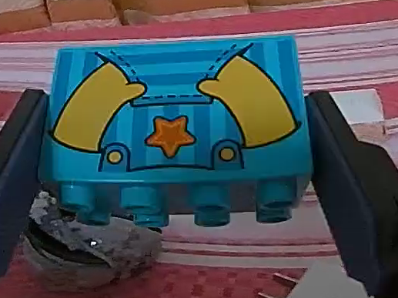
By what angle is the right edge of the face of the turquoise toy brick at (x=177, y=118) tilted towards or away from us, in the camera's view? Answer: 7 degrees towards
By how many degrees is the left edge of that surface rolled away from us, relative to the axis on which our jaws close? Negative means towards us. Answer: 7
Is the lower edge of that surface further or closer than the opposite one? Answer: closer
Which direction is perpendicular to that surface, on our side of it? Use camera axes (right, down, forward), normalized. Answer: [-0.07, -0.36, -0.93]
